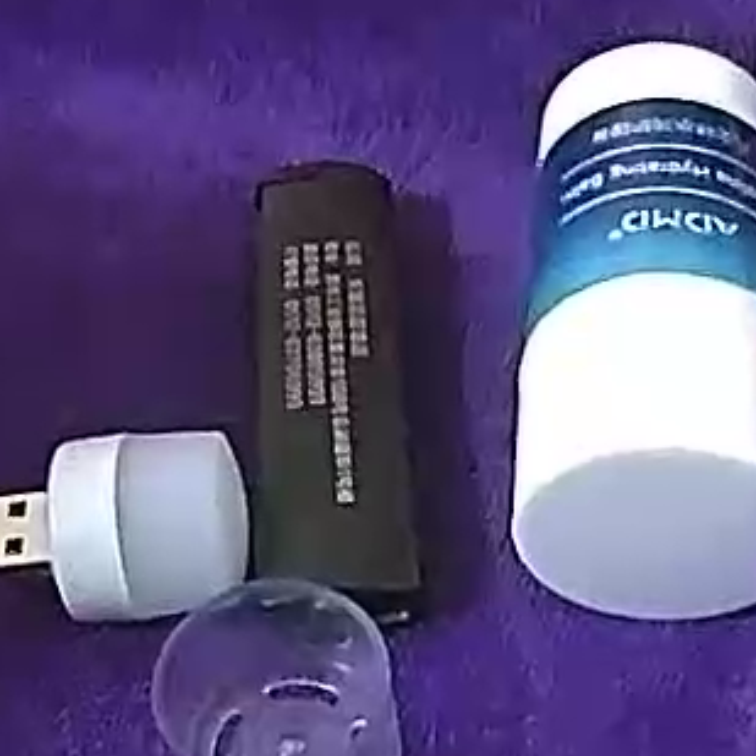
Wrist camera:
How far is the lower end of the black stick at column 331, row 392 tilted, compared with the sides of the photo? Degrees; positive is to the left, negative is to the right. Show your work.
Ends: lower column 338, row 620; upper column 325, row 164
Result: -2
